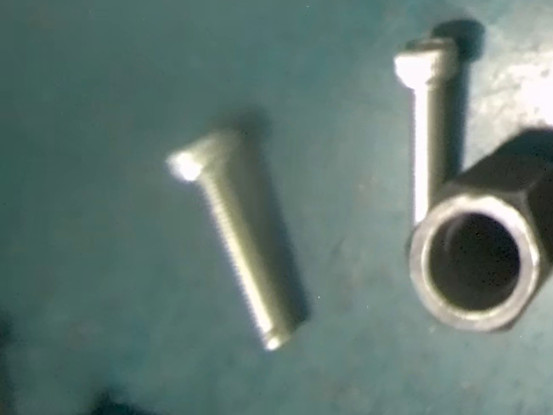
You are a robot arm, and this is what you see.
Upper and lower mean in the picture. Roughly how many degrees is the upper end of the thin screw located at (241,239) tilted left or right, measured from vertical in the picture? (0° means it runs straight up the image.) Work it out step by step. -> Ends: upper (198,137); lower (284,343)
Result: 23° left
